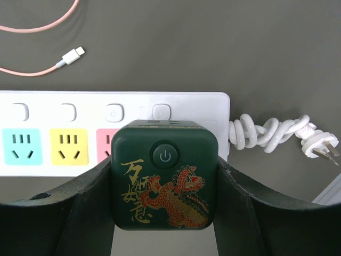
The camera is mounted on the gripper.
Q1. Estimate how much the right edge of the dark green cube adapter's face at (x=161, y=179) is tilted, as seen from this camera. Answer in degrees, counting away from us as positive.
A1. 0

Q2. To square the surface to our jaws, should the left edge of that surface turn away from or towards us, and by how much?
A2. Turn it 2° away from us.

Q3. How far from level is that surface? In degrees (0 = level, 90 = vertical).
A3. 6°.

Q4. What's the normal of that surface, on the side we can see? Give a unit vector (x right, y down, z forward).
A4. (0.05, 0.03, -1.00)

